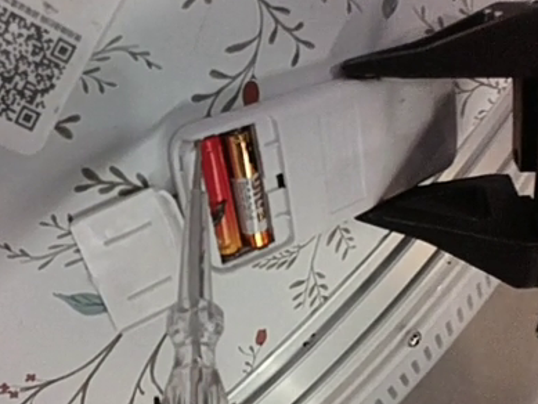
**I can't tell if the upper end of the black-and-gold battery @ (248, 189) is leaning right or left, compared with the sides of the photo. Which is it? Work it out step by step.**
Ends: upper (238, 129); lower (258, 248)
Result: Left

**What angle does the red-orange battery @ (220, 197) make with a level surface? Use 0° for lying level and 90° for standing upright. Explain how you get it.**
Ends: lower (231, 257); upper (209, 137)
Axis, upper to lower (right, down, forward): (0.14, 0.91, 0.38)
Up: (0.53, 0.30, -0.80)
Result: 2 degrees

